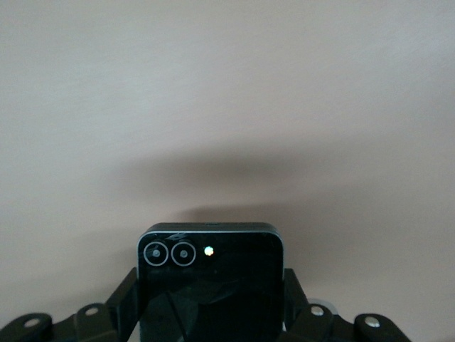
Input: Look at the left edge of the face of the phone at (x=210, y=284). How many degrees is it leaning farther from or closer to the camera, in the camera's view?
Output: Farther from the camera by 3°
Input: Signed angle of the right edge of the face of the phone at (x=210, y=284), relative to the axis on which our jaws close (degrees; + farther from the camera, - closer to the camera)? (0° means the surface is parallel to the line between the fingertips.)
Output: 1
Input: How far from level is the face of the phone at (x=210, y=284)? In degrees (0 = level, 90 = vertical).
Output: 11°
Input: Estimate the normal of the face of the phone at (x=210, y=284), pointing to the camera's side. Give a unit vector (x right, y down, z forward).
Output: [0.00, 0.02, -1.00]
